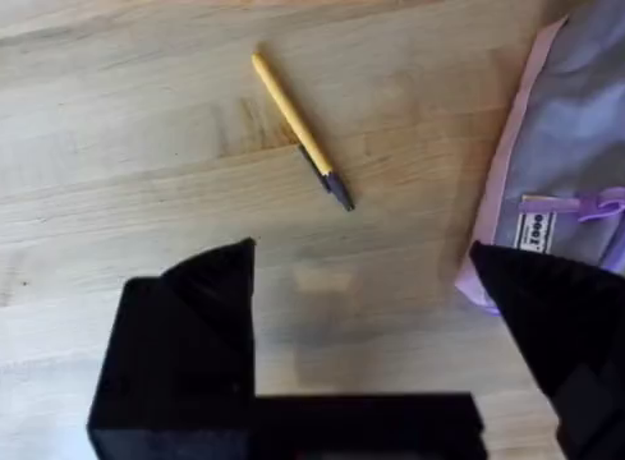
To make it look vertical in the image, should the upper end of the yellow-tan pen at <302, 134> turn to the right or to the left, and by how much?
Turn it right by 31 deg.
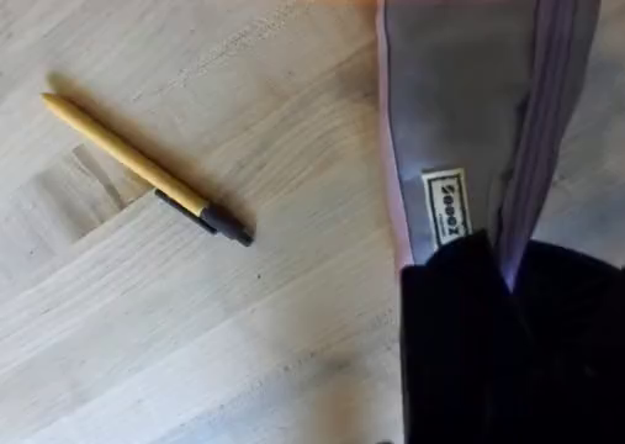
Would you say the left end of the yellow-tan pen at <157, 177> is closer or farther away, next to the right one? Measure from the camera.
Farther away.
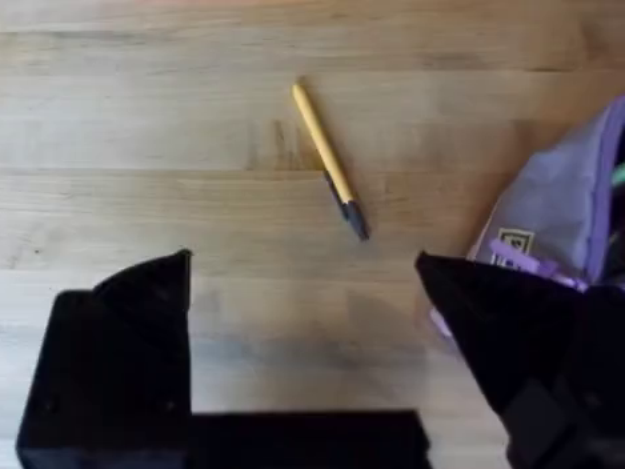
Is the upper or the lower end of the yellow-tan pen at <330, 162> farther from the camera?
Upper.
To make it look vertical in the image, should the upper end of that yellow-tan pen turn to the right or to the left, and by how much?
Turn it right by 24 deg.
